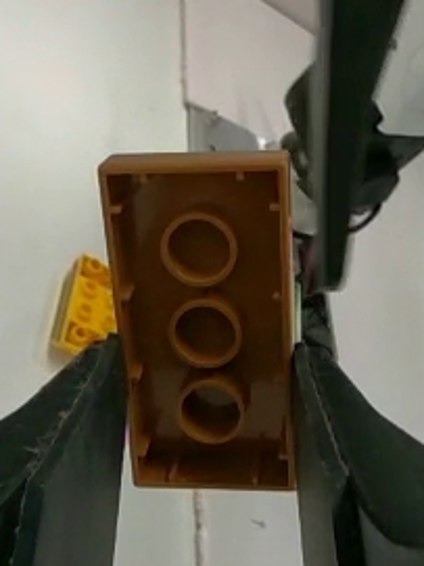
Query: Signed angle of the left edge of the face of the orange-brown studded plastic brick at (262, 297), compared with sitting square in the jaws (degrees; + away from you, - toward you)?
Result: 7
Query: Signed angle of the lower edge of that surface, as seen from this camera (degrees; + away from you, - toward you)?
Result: 24
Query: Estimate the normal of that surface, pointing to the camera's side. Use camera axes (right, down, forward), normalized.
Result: x=-0.15, y=0.39, z=-0.91
